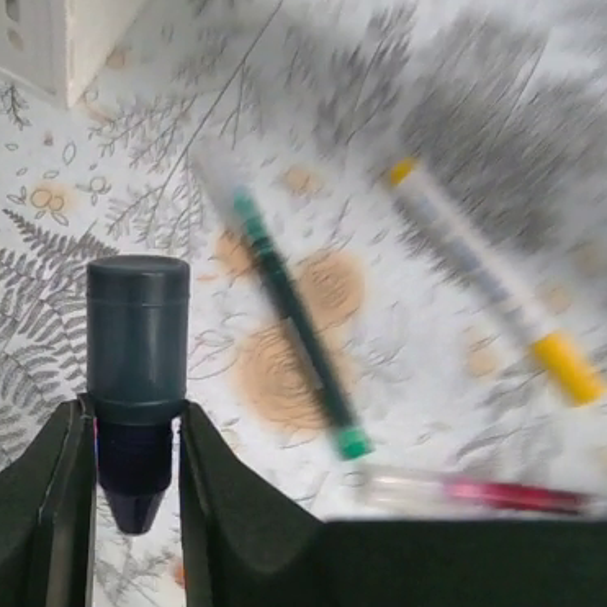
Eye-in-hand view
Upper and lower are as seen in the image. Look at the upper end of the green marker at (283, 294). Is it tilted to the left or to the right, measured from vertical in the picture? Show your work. Ends: upper (203, 137); lower (365, 454)
Result: Left.
